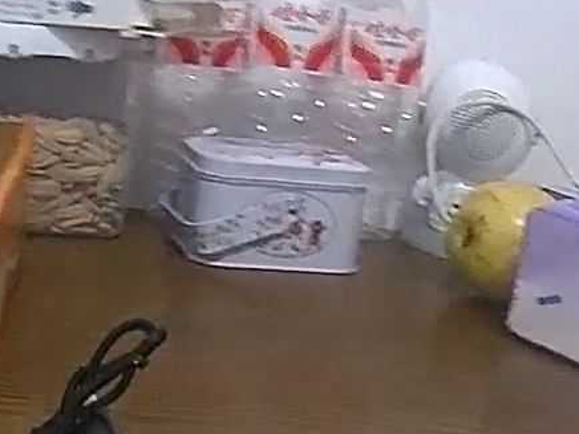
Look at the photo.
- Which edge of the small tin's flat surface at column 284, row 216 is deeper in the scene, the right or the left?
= Right.
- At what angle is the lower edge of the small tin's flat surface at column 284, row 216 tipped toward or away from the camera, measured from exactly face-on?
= 11 degrees away.
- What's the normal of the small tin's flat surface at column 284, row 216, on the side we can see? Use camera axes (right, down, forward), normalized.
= [0.34, 0.18, -0.92]
